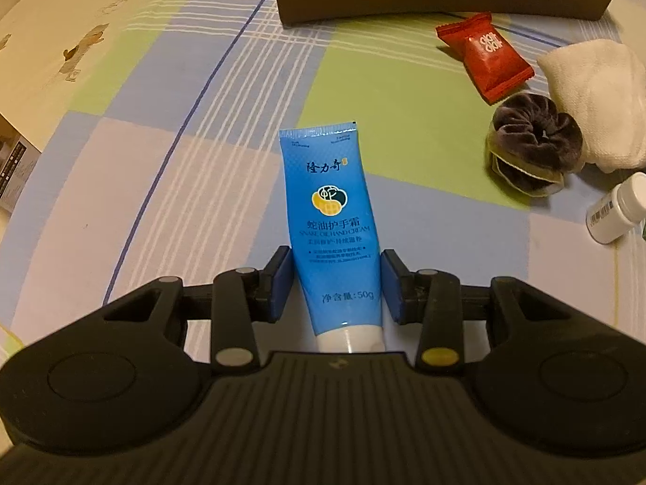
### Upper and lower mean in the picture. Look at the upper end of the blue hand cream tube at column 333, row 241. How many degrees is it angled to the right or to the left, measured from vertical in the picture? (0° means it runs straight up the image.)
9 deg to the left

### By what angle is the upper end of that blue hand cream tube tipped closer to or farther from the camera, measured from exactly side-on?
6 deg farther from the camera

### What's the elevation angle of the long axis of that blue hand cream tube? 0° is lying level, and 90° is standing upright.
11 deg

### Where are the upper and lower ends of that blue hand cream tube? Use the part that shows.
column 316, row 125 and column 352, row 356

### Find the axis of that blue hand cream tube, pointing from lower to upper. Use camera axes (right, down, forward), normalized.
x=-0.14, y=-0.98, z=0.10

